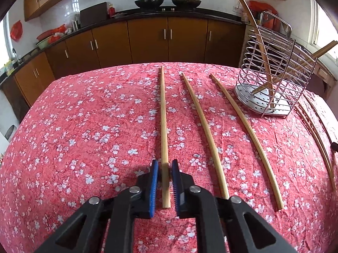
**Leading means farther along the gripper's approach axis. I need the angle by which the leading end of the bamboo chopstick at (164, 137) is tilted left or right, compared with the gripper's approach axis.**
left by 2 deg

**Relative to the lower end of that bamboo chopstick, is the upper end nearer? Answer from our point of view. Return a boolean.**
false

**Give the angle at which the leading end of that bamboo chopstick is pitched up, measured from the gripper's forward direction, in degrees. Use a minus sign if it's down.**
36

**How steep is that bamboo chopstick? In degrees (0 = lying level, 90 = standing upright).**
0 deg

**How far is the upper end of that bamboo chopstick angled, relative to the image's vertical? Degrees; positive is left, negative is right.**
2

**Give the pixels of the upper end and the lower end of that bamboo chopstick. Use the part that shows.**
(161, 66) and (166, 208)

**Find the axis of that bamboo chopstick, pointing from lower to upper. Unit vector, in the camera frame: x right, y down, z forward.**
x=-0.05, y=-0.76, z=0.65

